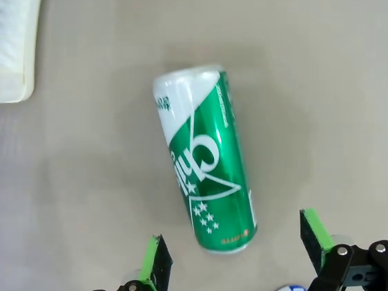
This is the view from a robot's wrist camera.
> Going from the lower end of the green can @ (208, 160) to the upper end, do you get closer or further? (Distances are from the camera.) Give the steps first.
Ends: upper (186, 68); lower (231, 252)
Axis, lower to upper (right, down, forward): [-0.24, -0.94, -0.24]
Result: Closer.
